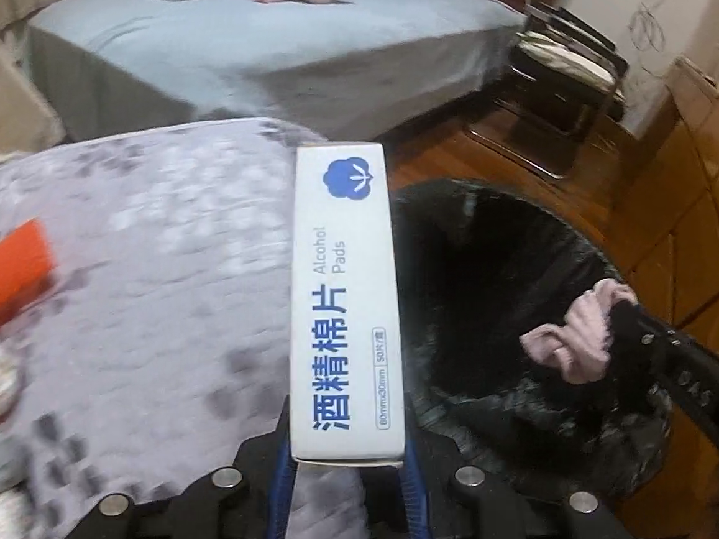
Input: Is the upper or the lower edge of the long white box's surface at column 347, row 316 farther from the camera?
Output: upper
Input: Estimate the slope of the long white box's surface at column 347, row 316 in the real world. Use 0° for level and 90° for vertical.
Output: 14°
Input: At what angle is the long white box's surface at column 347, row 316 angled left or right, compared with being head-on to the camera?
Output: 0°
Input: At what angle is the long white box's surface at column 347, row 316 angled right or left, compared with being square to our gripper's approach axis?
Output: left by 1°
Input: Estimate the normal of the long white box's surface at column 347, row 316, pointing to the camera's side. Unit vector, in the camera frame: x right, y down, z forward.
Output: x=0.03, y=-0.42, z=-0.91
